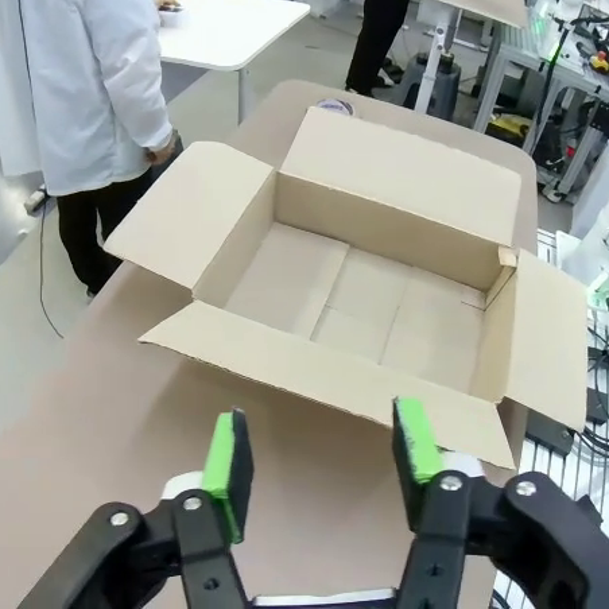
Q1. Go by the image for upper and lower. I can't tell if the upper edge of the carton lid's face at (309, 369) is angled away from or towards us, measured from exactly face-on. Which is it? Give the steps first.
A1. Normal (right, down, forward): (0.30, -0.91, -0.29)
Result: Away from us.

